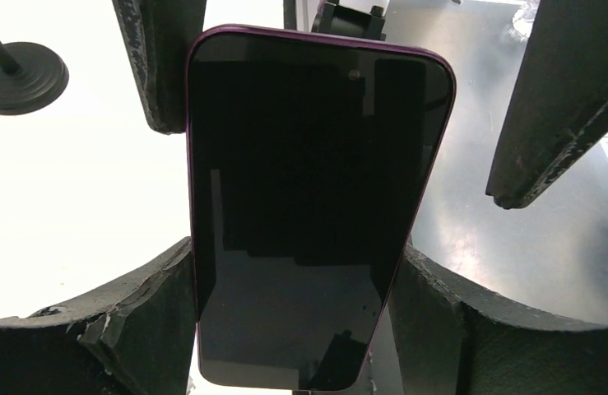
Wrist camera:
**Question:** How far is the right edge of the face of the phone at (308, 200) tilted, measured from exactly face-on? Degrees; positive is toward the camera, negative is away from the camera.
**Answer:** -2

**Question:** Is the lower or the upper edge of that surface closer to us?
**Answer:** Upper

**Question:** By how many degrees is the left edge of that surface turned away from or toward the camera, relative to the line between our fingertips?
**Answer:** 1 degree toward

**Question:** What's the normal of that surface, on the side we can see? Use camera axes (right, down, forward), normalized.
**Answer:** x=0.02, y=0.47, z=-0.88

